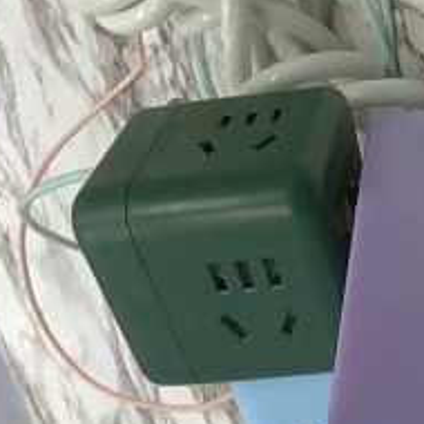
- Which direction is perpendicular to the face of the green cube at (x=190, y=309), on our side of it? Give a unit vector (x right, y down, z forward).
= x=-0.28, y=0.50, z=-0.82
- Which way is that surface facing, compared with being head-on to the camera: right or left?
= Left
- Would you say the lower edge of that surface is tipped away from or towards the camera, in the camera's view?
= Away from the camera
